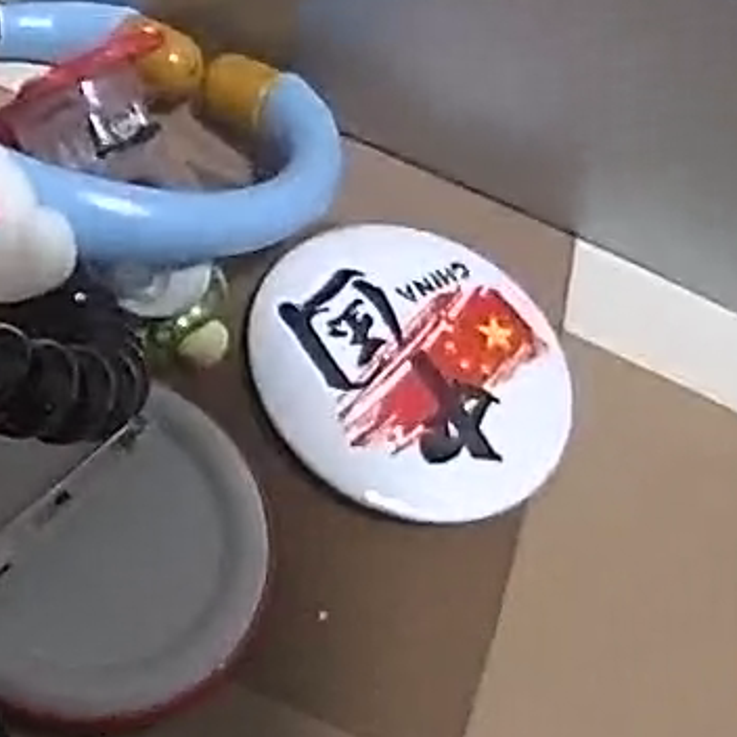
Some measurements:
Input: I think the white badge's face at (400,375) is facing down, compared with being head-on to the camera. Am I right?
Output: No
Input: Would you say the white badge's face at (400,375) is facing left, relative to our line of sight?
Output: No
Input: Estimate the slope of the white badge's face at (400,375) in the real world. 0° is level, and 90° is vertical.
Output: 5 degrees
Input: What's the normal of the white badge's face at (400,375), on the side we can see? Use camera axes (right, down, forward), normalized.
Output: [0.30, -0.57, -0.77]
